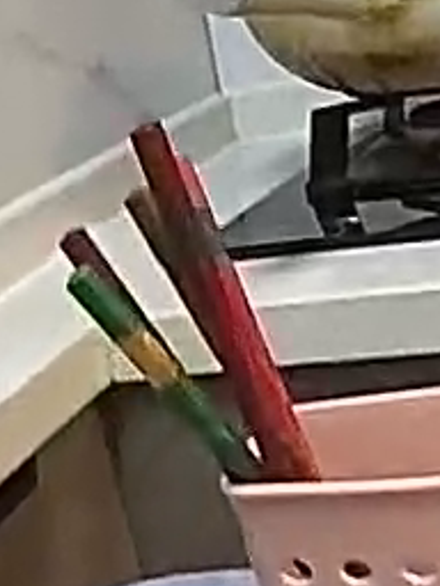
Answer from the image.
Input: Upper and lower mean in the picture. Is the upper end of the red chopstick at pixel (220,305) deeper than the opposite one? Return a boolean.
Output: false
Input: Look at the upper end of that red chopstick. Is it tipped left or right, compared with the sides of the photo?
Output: left
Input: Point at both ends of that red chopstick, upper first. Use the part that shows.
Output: (141,124) and (301,486)
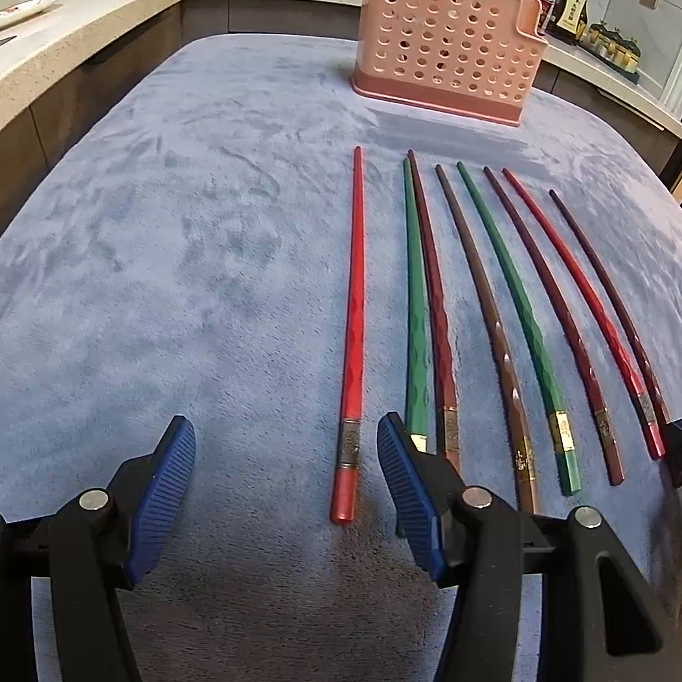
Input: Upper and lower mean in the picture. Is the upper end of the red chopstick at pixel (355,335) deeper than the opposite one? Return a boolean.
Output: true
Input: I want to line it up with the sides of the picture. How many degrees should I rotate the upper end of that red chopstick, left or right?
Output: turn it left by 2°
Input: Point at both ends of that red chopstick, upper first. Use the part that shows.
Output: (356,146) and (342,523)
